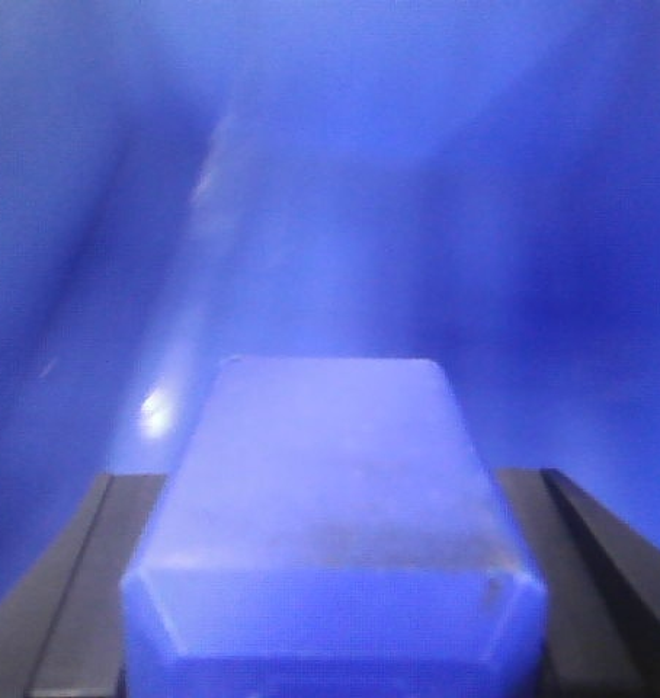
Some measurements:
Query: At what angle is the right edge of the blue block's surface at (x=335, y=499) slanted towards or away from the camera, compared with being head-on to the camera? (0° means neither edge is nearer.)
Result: 1 degree away
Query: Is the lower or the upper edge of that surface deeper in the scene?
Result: upper
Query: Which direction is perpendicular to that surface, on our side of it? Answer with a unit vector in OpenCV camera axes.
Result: [0.00, -0.92, -0.38]
